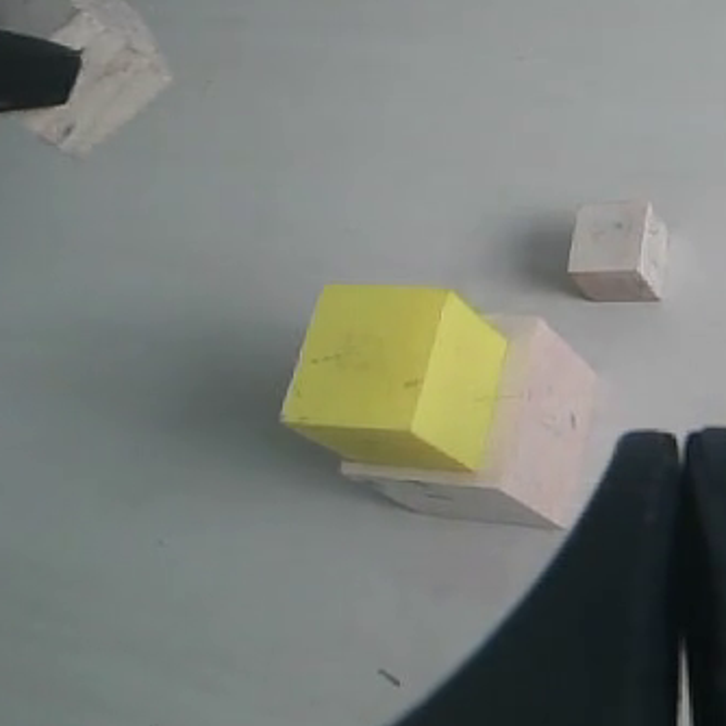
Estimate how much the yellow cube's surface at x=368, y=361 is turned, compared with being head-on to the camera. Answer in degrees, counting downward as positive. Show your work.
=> Normal (right, down, forward): [-0.50, -0.36, -0.79]
Result: -25
